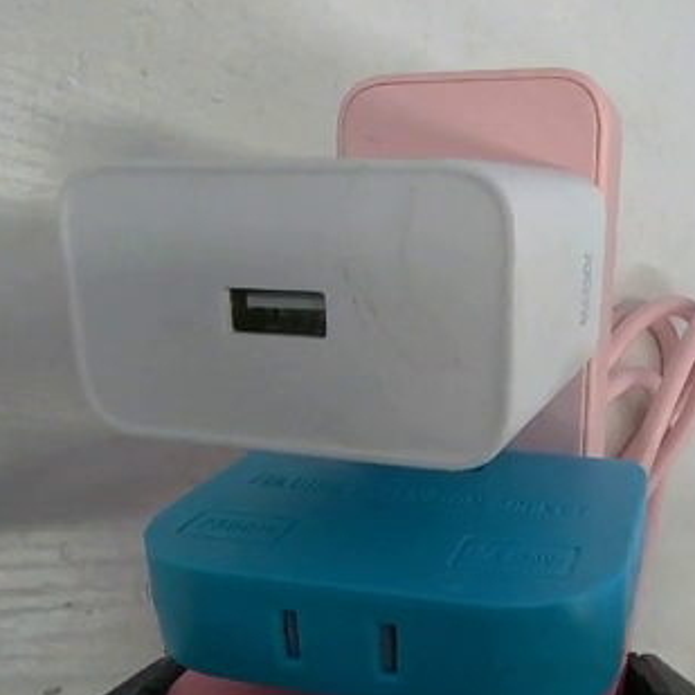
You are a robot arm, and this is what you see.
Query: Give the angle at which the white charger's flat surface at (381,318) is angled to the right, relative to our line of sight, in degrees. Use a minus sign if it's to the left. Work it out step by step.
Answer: Normal (right, down, forward): x=-0.30, y=0.20, z=-0.93
Result: -16
